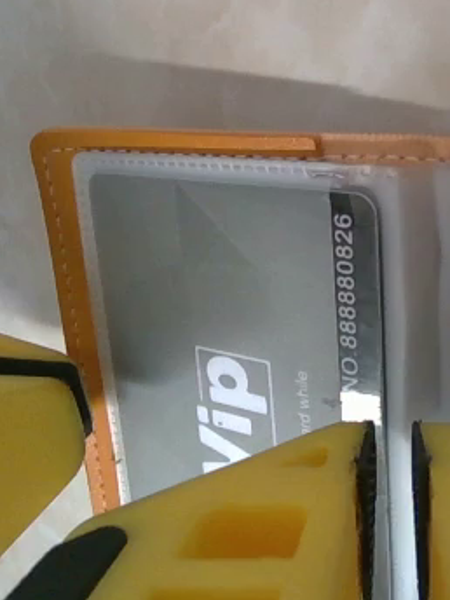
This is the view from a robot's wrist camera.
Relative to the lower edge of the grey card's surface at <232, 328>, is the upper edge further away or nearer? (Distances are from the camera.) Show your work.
Normal (right, down, forward): [-0.65, 0.32, -0.69]
Result: nearer

